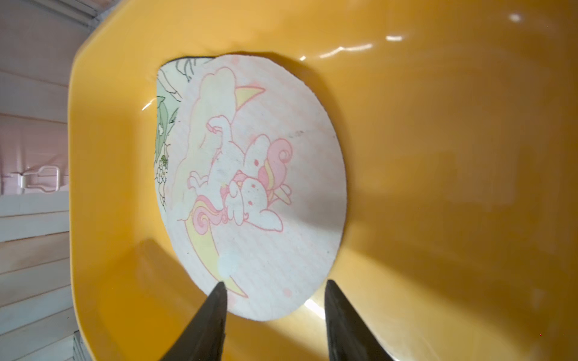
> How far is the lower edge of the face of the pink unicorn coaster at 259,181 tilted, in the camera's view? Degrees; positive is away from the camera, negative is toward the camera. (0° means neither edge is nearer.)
6
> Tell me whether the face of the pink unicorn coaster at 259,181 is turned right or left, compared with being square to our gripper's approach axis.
Left.
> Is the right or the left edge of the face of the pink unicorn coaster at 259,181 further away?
Left.
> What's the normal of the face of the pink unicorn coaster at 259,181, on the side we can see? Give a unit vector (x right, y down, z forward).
x=-0.48, y=0.08, z=-0.87
